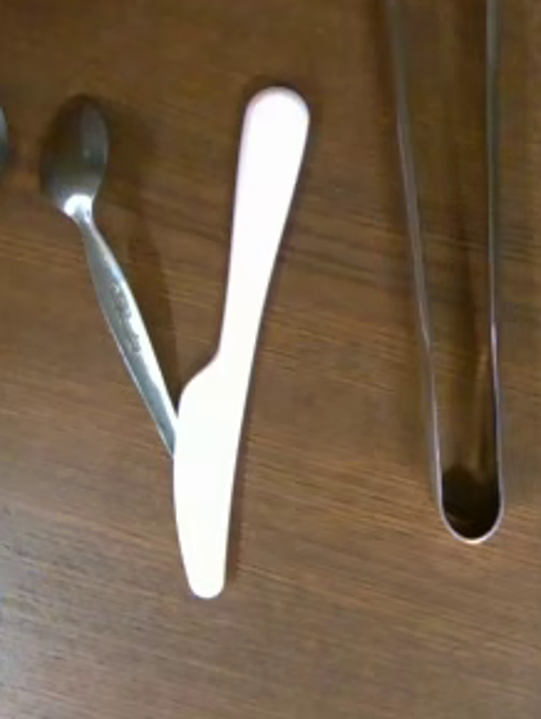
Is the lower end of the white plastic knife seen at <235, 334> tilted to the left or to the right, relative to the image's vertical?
Left.

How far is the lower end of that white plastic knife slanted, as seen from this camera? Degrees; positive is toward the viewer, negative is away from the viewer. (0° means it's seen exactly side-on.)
-6

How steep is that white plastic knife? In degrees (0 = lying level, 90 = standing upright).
1°.

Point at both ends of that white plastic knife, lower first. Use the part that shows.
<181, 593> and <287, 89>

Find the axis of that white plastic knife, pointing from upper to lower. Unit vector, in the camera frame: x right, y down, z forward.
x=-0.20, y=0.97, z=0.12

